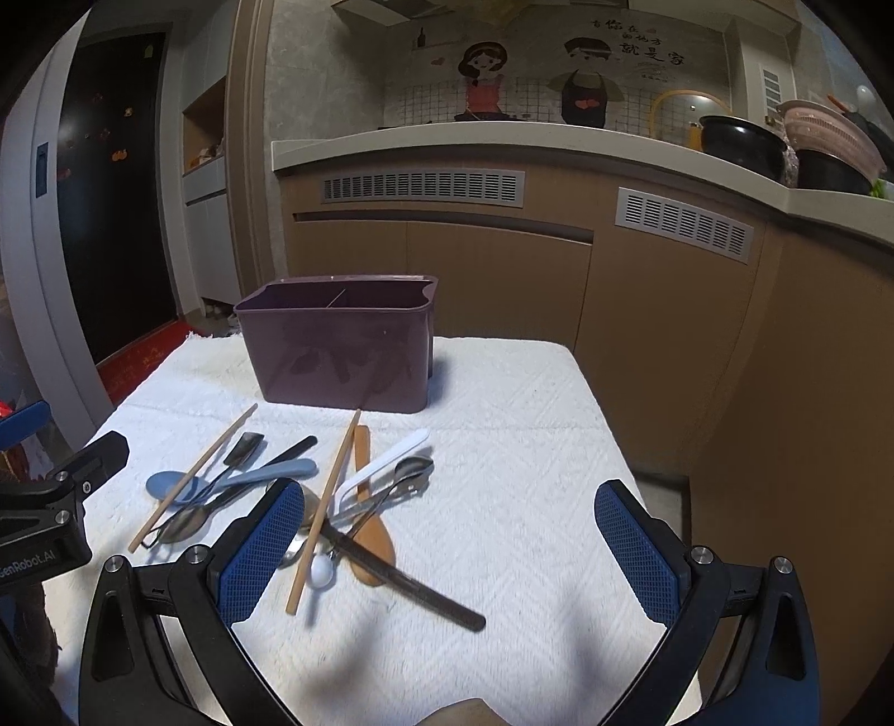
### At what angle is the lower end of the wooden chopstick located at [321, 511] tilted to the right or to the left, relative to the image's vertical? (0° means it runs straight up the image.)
19 degrees left

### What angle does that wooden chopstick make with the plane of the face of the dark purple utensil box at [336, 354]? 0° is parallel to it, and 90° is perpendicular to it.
80 degrees

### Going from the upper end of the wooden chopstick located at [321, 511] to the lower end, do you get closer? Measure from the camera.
yes

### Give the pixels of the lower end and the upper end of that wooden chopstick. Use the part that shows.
[289, 614] and [359, 409]

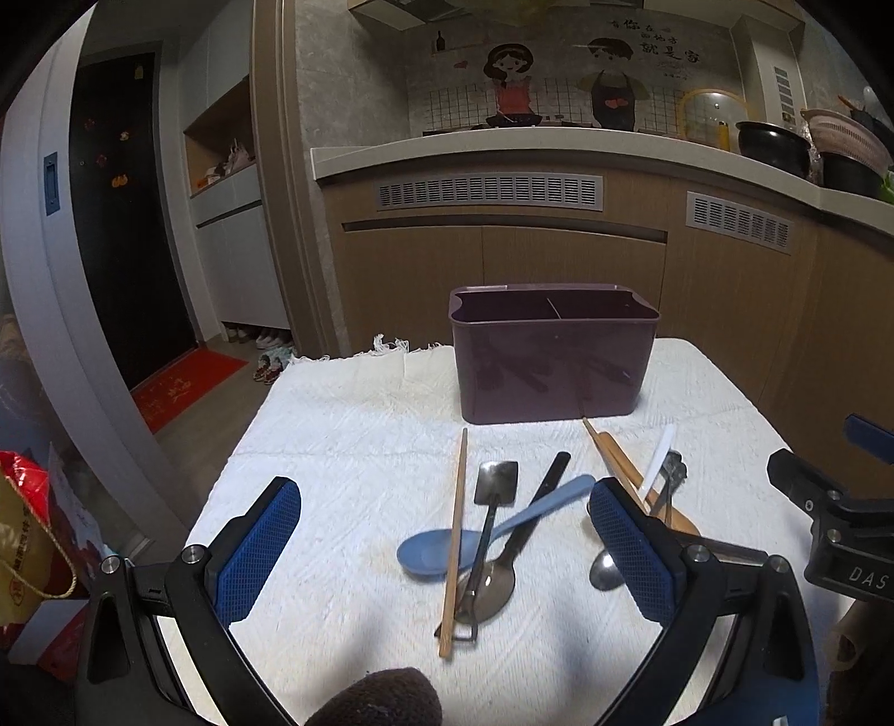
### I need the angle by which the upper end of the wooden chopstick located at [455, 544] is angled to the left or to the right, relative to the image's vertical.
5 degrees right

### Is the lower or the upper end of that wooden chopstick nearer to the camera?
lower

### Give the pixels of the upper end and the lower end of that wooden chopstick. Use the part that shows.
[465, 427] and [443, 658]

